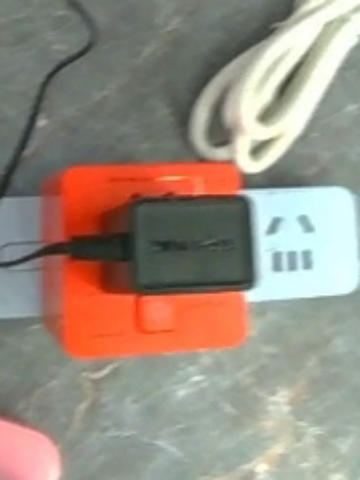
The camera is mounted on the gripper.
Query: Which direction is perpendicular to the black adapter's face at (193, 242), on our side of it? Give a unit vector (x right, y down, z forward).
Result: x=0.22, y=-0.03, z=-0.97
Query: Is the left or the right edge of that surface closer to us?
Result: The left edge.
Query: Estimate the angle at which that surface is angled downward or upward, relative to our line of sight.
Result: Upward by 2°.
